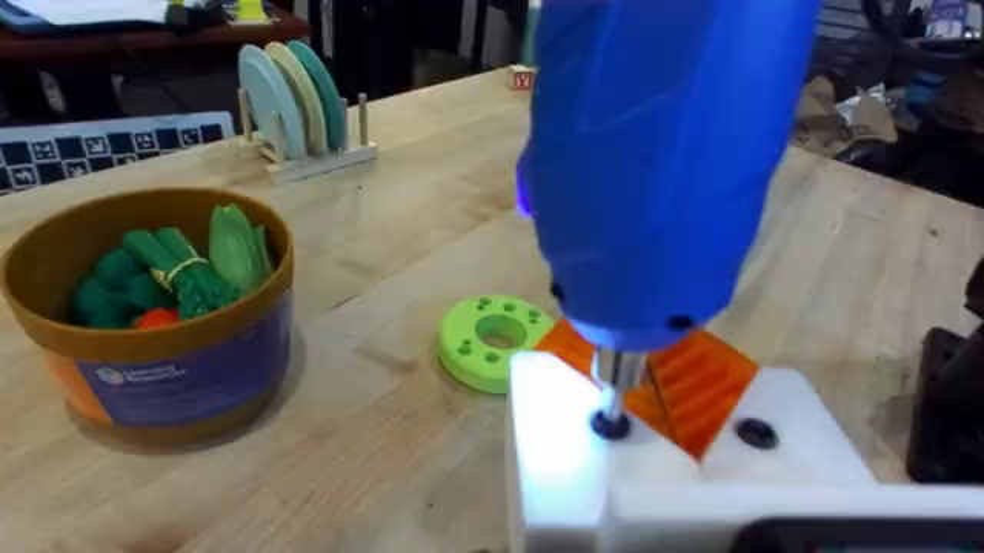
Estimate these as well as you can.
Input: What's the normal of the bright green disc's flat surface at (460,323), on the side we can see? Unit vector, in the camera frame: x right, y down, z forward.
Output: x=0.11, y=-0.80, z=-0.59
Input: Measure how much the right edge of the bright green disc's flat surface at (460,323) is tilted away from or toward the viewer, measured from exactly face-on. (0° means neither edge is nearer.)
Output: Away from the viewer by 6 degrees.
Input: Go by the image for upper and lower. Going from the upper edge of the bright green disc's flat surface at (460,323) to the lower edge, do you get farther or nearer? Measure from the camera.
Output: Nearer.
